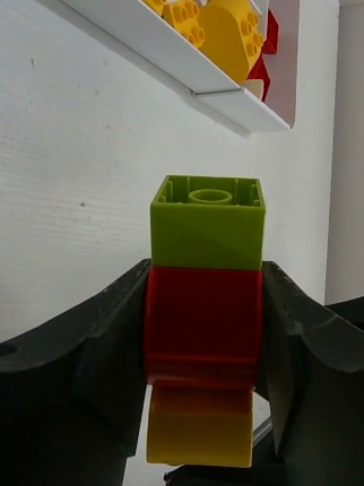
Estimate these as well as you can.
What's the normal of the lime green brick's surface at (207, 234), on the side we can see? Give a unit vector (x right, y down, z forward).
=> [-0.08, 0.38, -0.92]
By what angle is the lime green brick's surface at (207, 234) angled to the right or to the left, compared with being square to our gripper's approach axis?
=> to the right by 1 degree
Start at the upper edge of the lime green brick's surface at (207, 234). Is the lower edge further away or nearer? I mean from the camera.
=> further away
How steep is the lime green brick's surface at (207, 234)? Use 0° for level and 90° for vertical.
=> 65 degrees
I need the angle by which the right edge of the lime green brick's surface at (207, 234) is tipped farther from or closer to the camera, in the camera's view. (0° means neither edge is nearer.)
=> closer to the camera by 2 degrees
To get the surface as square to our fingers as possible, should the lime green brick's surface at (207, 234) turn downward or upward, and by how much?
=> turn it downward by 31 degrees
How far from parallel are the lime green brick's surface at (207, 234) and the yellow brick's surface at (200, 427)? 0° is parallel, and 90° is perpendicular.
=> 28 degrees
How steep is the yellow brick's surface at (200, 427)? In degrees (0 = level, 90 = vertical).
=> 62 degrees
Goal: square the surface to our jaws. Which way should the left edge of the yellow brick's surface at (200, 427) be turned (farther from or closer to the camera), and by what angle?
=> turn it farther from the camera by 5 degrees
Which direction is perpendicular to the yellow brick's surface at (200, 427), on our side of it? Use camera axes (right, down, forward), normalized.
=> [-0.03, -0.09, -1.00]
